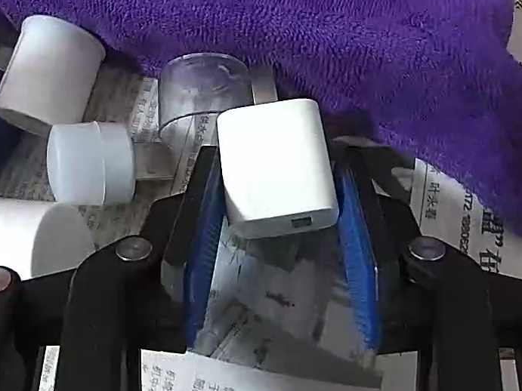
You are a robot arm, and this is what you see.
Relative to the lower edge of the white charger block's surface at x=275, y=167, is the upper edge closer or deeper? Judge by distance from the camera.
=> deeper
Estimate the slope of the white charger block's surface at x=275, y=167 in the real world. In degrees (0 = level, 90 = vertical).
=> 1°
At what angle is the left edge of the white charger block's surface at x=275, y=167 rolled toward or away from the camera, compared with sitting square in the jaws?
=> away from the camera by 4°
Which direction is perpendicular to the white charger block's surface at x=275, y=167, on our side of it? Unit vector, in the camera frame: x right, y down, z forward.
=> x=-0.11, y=-0.22, z=-0.97
